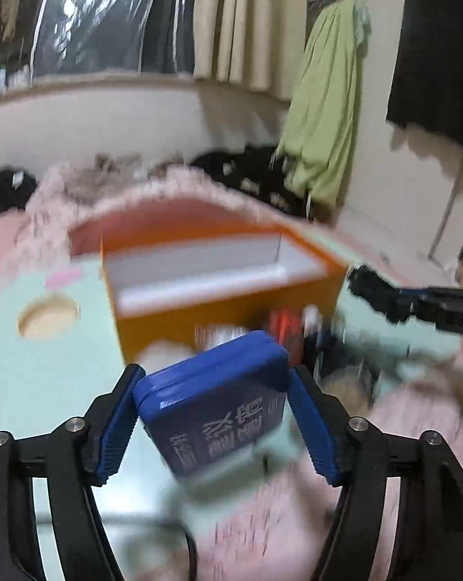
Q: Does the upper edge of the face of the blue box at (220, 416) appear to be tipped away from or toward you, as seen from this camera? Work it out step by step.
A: Normal (right, down, forward): [0.48, 0.36, -0.80]
Result: Toward me.
